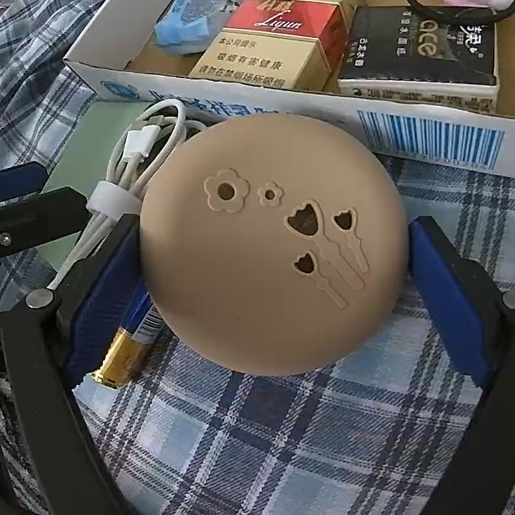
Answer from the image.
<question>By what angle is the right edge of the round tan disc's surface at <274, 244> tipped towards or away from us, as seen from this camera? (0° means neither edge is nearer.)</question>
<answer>3° away</answer>
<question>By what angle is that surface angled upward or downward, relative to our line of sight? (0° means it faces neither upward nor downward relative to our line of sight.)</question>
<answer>5° up</answer>
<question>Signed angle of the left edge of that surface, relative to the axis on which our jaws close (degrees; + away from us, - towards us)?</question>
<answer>-2</answer>
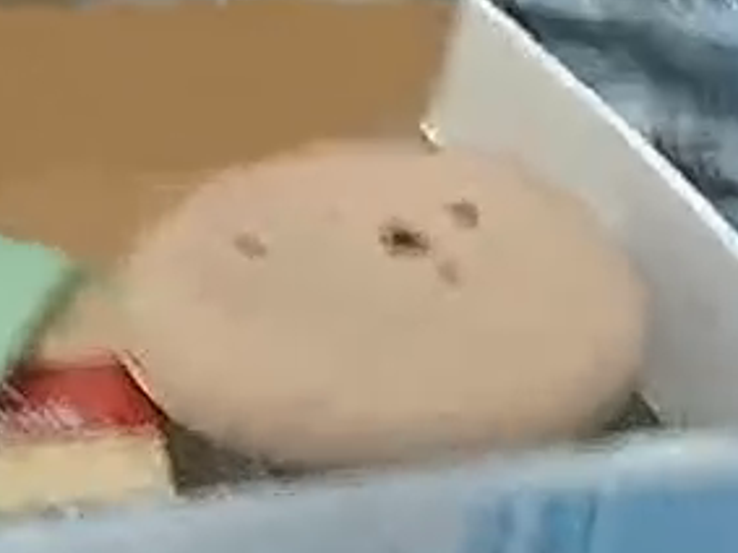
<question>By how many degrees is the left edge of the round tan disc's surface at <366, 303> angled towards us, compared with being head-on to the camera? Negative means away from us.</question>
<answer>8</answer>
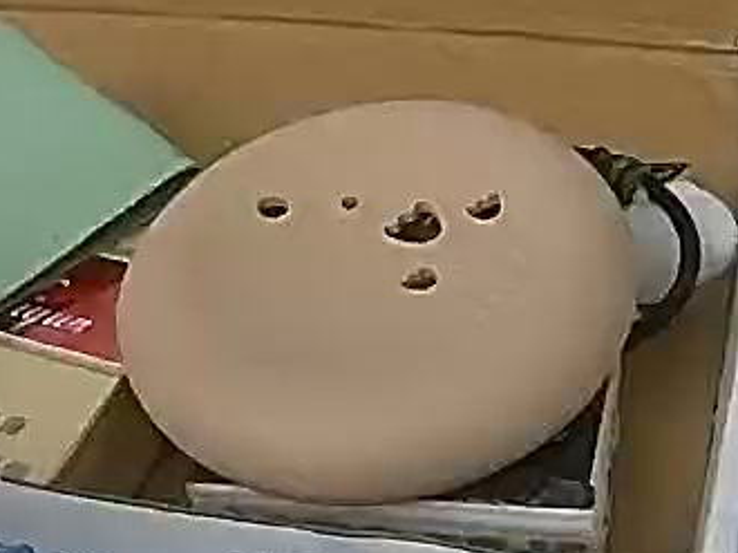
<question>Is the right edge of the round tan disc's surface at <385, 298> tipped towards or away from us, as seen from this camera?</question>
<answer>towards</answer>
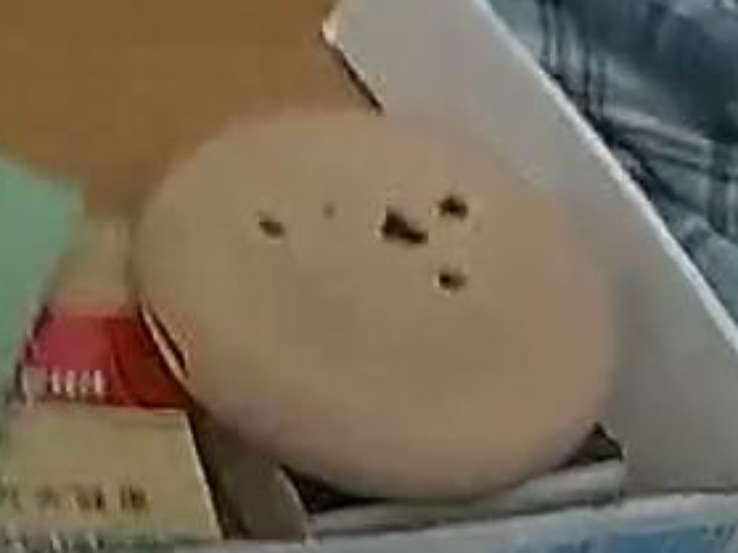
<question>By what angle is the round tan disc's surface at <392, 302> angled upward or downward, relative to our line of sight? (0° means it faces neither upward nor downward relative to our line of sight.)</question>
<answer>46° up</answer>
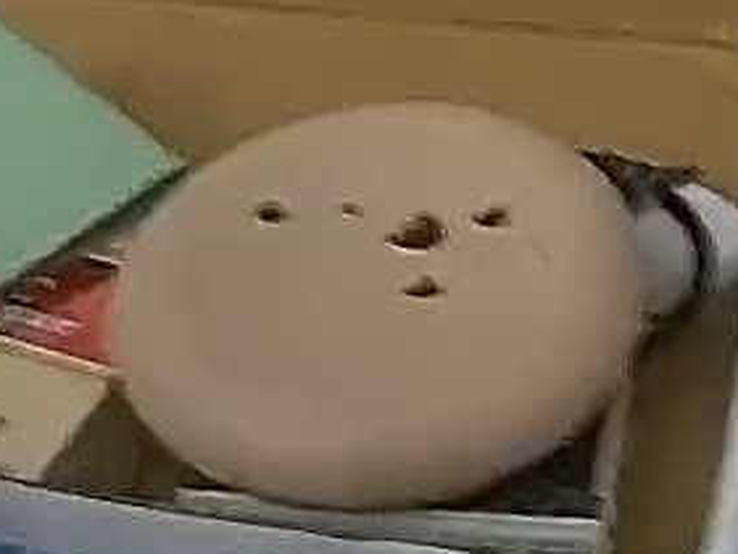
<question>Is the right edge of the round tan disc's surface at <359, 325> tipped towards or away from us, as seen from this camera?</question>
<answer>towards</answer>
